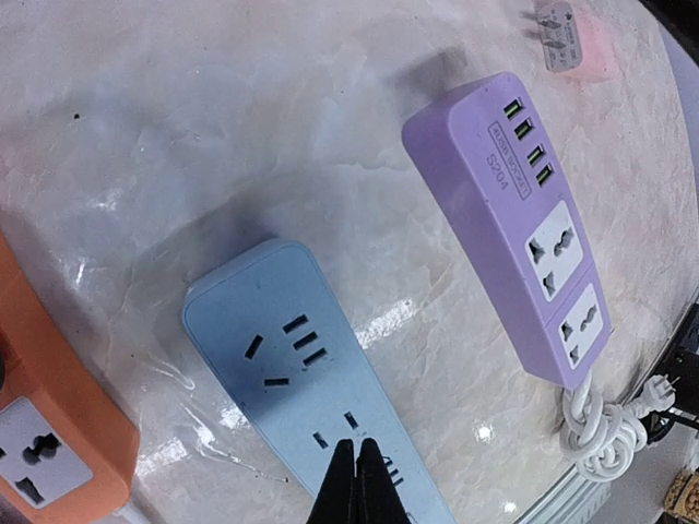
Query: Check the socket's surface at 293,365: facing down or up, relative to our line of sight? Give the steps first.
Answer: Normal (right, down, forward): x=0.38, y=0.13, z=-0.91
Result: down
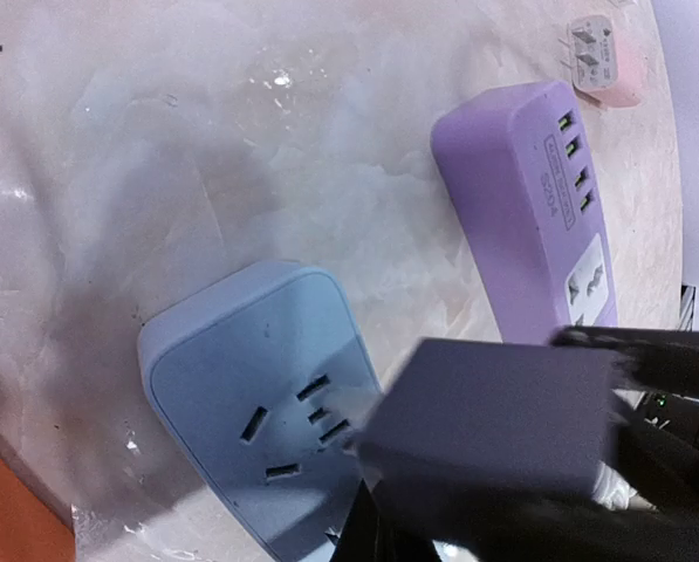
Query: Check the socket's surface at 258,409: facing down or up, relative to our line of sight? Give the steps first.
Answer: Normal (right, down, forward): x=0.54, y=0.14, z=-0.83
Result: down
